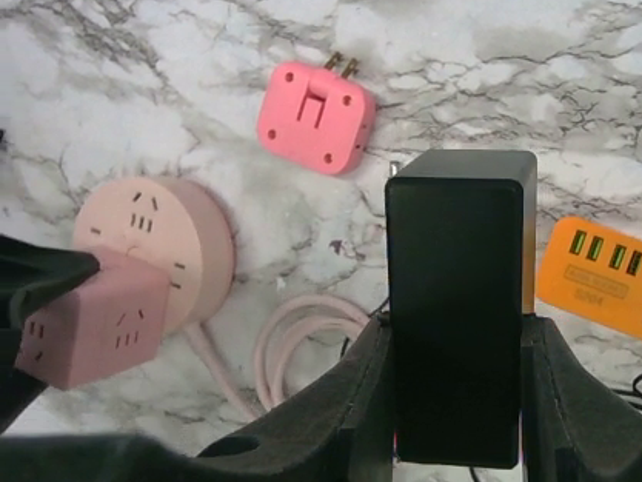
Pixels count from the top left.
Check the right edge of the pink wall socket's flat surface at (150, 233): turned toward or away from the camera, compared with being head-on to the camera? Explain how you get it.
Normal (right, down, forward): [-0.43, 0.06, -0.90]
Result: Toward the camera

